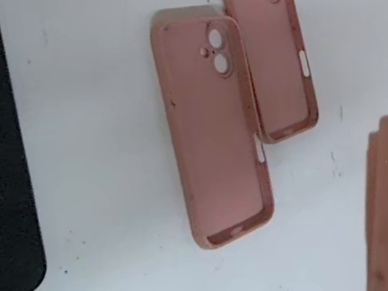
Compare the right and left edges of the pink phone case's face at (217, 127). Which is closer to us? Left.
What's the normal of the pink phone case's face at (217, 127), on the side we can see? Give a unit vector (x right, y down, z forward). [0.66, -0.13, -0.74]
